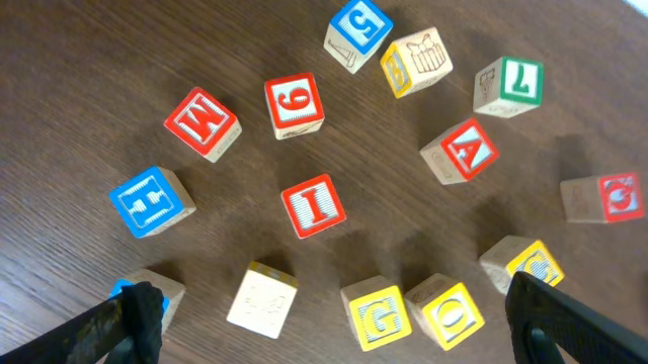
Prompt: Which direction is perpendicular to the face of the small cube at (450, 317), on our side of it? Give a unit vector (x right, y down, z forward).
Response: x=0.13, y=-0.08, z=-0.99

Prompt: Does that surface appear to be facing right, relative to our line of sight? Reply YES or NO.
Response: YES

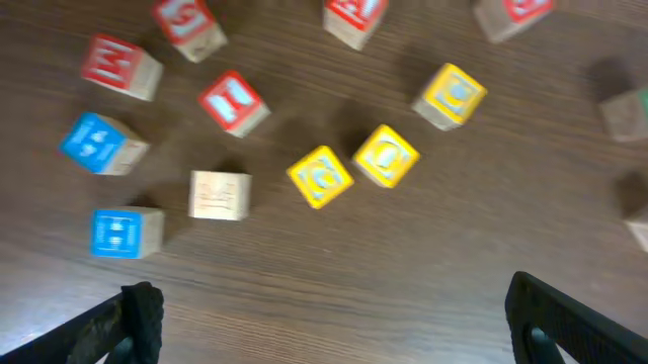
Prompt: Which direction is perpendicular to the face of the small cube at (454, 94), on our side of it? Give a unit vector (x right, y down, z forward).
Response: x=0.02, y=0.01, z=-1.00

